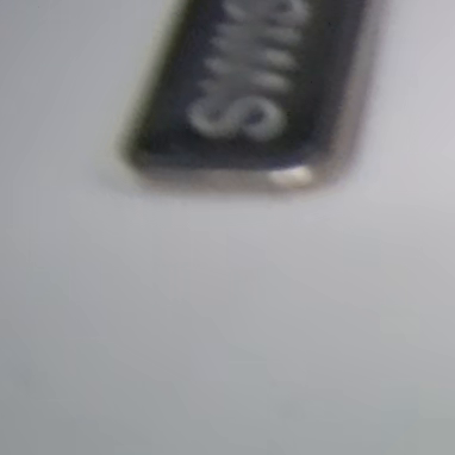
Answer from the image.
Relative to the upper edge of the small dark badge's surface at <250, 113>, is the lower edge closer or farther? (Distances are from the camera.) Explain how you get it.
Normal (right, down, forward): (-0.45, -0.74, -0.50)
Result: closer
